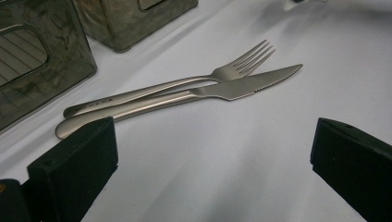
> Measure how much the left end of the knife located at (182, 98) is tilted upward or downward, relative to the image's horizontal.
11° down
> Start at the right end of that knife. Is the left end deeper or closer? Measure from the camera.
closer
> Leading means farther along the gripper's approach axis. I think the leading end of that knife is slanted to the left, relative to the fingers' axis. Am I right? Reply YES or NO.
NO
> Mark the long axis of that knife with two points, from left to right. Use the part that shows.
(53, 124) and (303, 73)
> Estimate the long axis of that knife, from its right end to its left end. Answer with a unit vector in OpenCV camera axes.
x=-0.95, y=0.21, z=-0.25
